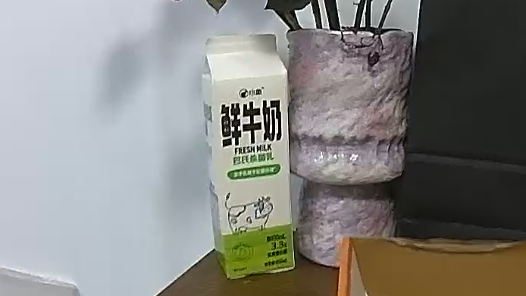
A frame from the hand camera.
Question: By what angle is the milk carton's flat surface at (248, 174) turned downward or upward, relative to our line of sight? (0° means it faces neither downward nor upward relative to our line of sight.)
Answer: 14° down

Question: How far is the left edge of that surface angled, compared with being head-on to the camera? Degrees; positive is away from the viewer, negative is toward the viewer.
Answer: -12

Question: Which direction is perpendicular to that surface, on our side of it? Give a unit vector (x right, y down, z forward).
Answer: [0.22, 0.19, -0.96]

